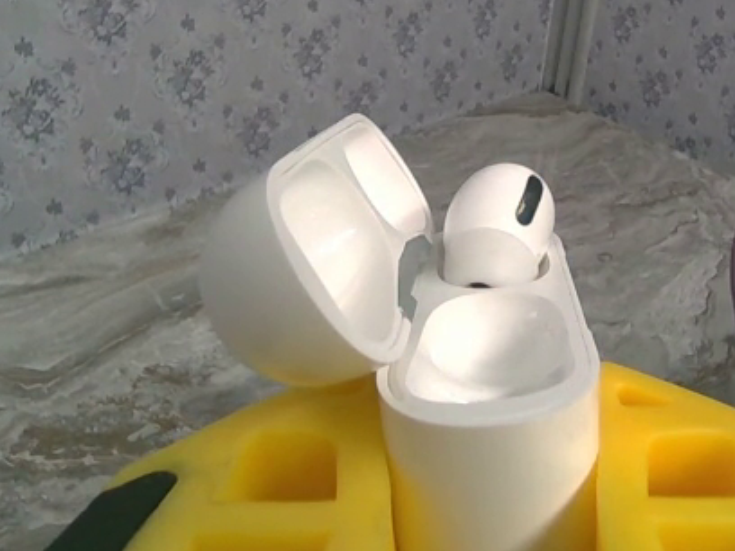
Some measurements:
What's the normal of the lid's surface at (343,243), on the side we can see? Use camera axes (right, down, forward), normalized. [0.69, -0.50, -0.52]
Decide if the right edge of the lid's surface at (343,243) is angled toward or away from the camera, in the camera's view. Away
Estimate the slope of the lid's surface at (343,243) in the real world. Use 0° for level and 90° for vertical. 42 deg
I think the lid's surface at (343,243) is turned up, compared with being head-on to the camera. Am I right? Yep
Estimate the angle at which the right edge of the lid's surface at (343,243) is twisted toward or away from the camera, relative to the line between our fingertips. Away by 49 deg
